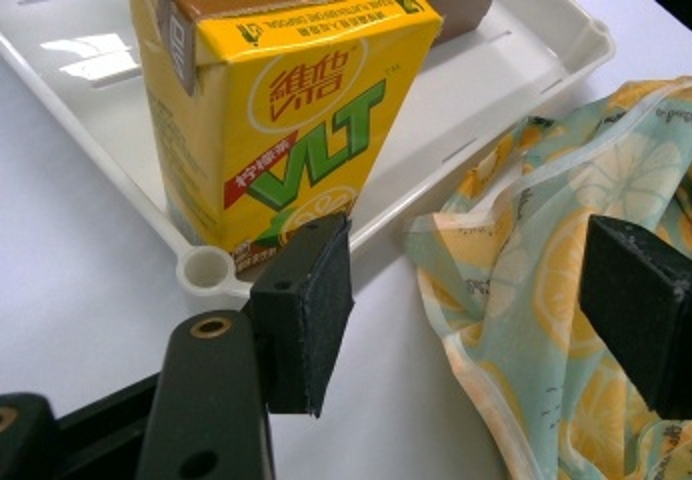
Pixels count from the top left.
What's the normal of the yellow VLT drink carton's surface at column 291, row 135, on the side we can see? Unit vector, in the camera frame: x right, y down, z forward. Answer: (0.60, 0.75, -0.28)
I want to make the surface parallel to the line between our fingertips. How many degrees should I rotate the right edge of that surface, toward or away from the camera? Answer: Turn it toward the camera by 40 degrees.
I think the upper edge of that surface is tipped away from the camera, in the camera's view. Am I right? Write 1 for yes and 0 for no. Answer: 0
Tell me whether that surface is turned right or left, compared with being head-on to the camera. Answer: Right.
